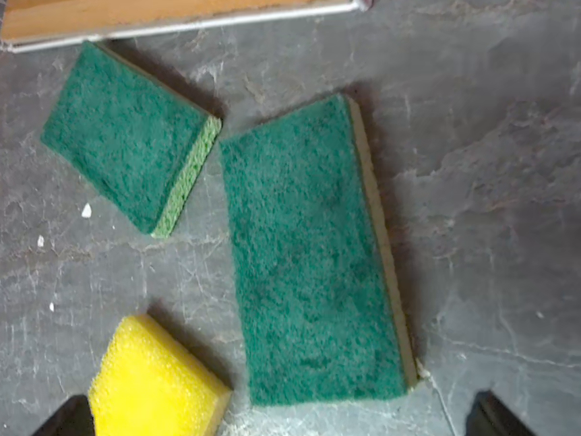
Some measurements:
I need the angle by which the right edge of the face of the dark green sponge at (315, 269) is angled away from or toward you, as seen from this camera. 26 degrees toward me
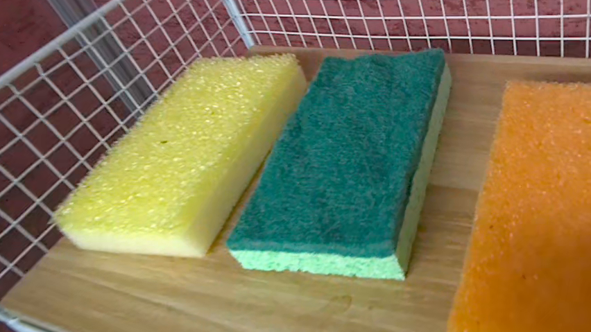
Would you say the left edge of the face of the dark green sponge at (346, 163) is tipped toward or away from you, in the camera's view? away from me
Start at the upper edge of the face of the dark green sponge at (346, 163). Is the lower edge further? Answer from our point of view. no
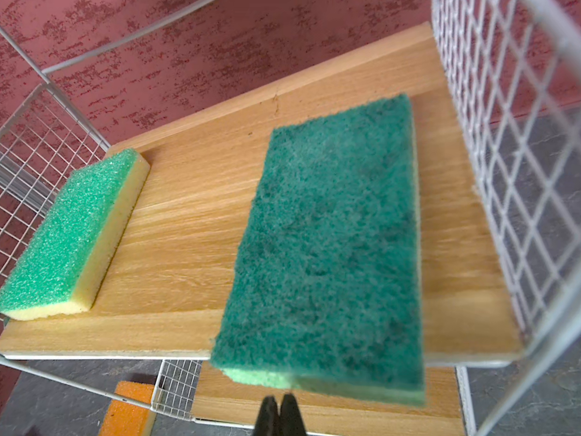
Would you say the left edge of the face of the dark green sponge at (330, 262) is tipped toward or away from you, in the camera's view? away from me
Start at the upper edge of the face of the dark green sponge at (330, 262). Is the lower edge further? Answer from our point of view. no
